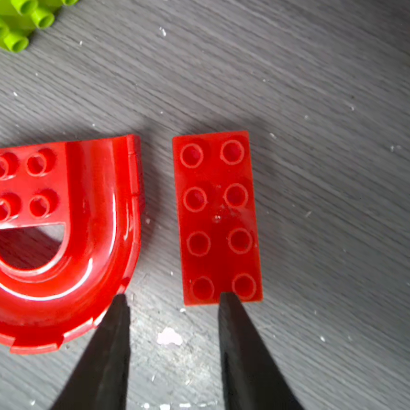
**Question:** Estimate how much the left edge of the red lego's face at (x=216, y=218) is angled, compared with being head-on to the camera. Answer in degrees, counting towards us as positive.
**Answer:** 6

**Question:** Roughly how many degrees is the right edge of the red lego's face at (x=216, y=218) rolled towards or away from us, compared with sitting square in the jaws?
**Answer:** 0 degrees

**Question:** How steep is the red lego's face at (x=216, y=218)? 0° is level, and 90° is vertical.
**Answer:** 6 degrees

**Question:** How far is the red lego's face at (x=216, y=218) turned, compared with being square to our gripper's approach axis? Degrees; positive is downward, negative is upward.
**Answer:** -35

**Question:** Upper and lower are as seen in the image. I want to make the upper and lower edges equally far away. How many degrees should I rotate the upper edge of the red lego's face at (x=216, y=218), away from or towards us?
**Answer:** turn it 7 degrees away from us

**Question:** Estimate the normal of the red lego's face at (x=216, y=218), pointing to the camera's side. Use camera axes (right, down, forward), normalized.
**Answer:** [0.06, 0.09, -0.99]

